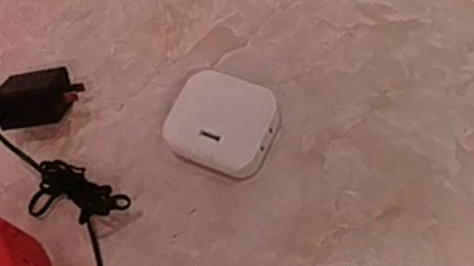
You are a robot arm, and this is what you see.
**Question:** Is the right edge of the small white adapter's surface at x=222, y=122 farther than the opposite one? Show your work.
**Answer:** Normal (right, down, forward): [-0.22, -0.42, -0.88]
Result: no

